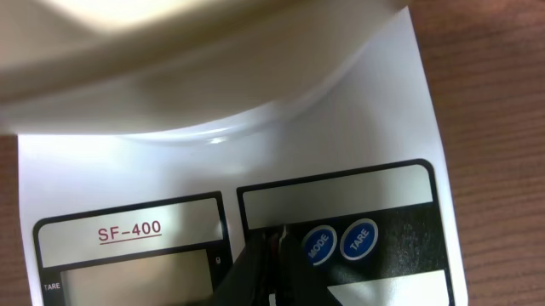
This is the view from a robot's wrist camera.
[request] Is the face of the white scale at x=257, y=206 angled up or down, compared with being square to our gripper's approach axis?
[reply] Up.
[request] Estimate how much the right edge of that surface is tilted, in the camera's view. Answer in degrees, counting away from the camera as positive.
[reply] -5
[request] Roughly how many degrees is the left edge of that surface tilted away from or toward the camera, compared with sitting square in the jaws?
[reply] Away by 1°.
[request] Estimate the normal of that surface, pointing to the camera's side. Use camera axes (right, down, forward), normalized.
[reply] [-0.03, -0.05, -1.00]
